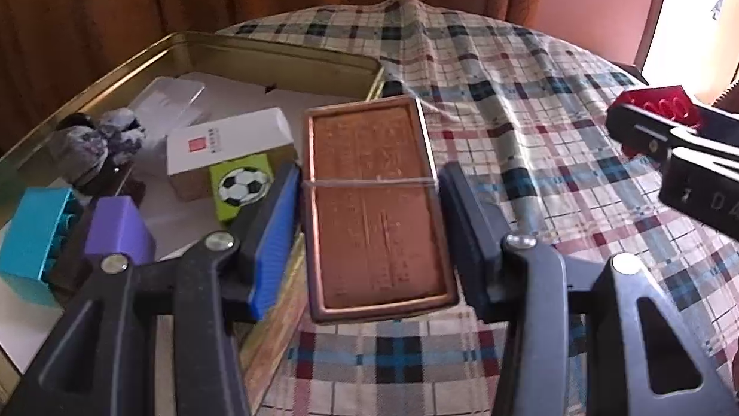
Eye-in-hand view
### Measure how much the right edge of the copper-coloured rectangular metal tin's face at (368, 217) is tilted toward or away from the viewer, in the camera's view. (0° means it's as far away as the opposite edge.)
5 degrees toward

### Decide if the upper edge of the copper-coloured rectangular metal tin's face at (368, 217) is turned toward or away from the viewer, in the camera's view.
away

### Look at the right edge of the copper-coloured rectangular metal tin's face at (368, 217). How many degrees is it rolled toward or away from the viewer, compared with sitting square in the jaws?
5 degrees toward

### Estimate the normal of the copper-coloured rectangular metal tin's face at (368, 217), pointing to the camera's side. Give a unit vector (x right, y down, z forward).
(-0.08, -0.37, -0.93)

